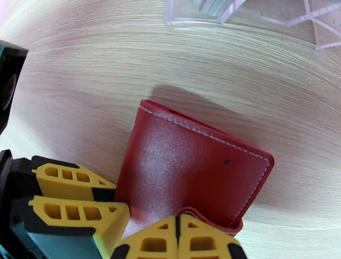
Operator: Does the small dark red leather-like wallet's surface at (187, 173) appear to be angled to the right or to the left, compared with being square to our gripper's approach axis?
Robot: left
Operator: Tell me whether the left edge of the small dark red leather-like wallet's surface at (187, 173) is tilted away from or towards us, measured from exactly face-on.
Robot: away
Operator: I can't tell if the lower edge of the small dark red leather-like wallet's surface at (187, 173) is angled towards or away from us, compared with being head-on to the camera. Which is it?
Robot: away
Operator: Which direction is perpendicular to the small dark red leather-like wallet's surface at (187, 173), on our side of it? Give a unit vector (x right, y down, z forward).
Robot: x=-0.29, y=0.15, z=-0.94
